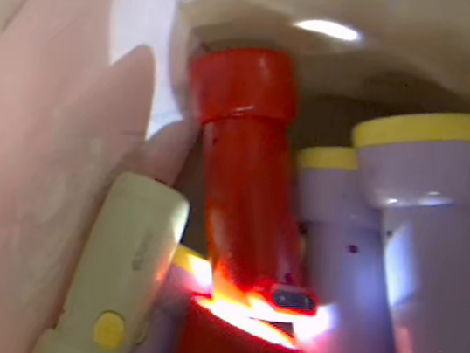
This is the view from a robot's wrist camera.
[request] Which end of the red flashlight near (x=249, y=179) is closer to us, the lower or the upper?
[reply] lower
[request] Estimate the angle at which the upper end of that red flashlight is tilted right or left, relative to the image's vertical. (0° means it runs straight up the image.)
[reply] 5 deg left
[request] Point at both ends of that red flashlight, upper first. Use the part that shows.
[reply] (x=237, y=49) and (x=261, y=317)
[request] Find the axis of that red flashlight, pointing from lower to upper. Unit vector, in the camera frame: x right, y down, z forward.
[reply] [-0.03, -0.98, 0.20]
